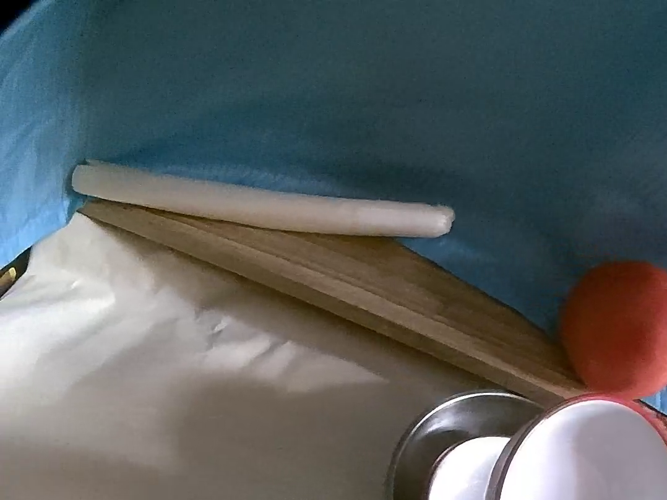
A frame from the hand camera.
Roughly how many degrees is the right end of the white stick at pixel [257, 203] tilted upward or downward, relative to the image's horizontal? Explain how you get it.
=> Ends: right [448, 238]; left [69, 194]
Result: Down by 7 deg
